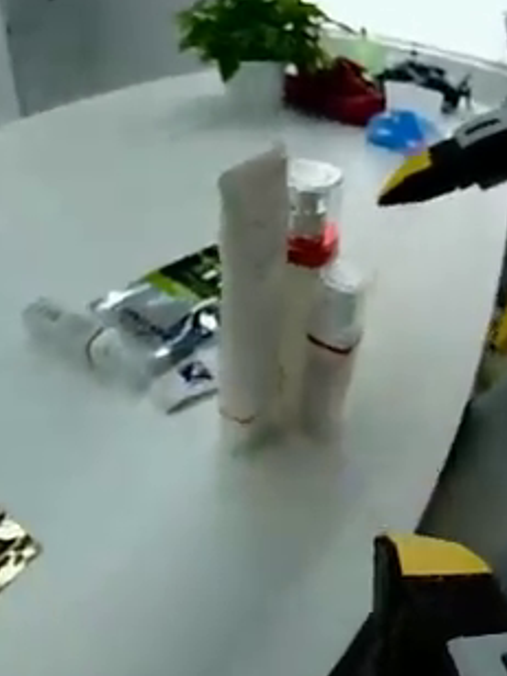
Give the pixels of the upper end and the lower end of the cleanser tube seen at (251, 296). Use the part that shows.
(251, 145) and (243, 447)
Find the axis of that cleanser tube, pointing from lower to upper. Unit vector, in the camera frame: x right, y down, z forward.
[0.04, -0.77, -0.63]
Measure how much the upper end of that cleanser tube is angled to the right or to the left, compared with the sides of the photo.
2 deg right
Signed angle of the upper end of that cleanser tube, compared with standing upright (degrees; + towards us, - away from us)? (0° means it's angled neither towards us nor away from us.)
-1
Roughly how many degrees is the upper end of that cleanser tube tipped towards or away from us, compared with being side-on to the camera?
38 deg towards
